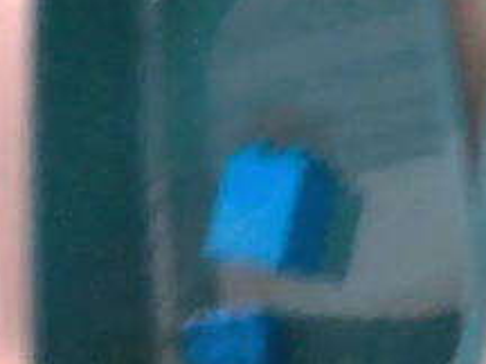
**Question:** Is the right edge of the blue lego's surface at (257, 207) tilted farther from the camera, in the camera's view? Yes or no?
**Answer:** no

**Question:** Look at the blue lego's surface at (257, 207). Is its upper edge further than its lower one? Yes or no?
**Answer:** yes

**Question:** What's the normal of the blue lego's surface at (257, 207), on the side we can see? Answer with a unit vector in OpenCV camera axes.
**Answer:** x=-0.49, y=-0.21, z=-0.84

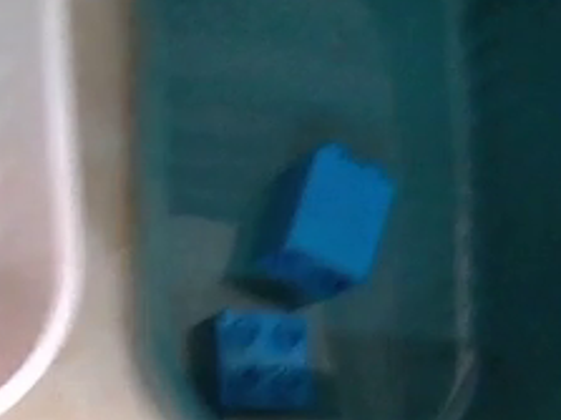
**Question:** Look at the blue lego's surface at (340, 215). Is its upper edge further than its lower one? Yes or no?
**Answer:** yes

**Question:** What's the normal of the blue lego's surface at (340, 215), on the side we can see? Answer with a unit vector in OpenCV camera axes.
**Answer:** x=0.40, y=-0.29, z=-0.87

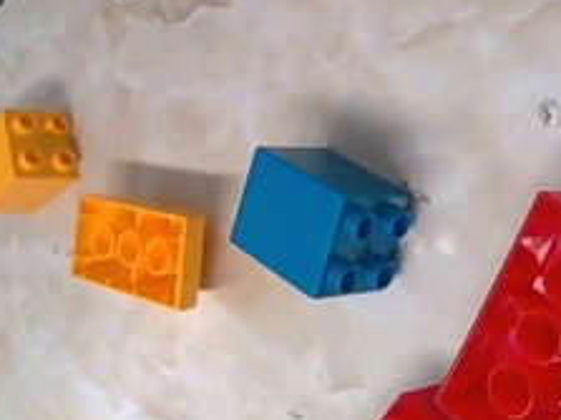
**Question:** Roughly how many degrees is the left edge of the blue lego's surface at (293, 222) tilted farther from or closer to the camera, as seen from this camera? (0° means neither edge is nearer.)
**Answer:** farther from the camera by 44°

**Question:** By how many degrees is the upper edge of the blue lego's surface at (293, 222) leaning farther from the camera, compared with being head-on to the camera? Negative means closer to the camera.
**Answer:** -3

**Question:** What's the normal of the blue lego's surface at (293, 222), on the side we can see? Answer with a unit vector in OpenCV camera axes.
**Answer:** x=-0.70, y=0.02, z=-0.71

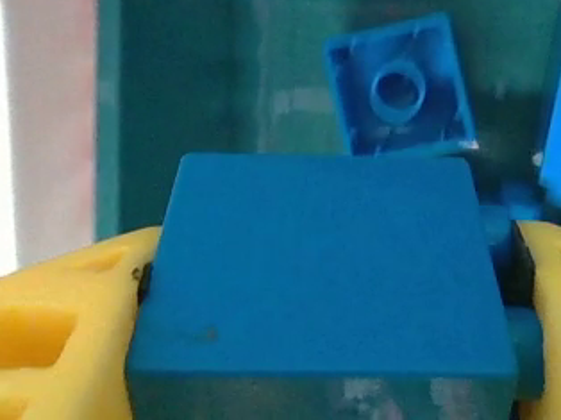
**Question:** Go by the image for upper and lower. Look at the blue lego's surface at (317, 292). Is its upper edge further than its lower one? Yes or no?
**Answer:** yes

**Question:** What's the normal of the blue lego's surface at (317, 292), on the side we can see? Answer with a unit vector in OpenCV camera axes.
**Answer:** x=-0.05, y=-0.70, z=-0.71

